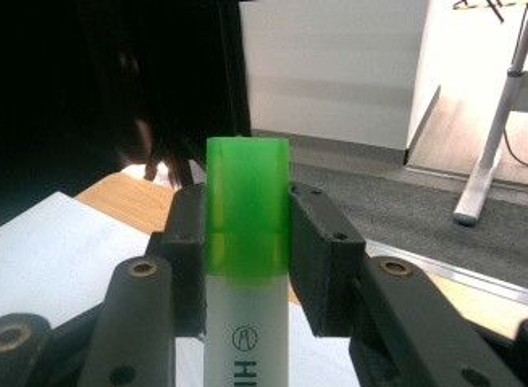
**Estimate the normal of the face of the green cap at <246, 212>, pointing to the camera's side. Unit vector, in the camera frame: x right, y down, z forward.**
x=0.14, y=-0.04, z=-0.99

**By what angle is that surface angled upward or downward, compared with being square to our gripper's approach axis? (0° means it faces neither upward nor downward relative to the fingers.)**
Up by 20 degrees.

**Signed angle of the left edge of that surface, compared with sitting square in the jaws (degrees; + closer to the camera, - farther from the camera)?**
0

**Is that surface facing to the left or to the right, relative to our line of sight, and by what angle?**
Right by 5 degrees.

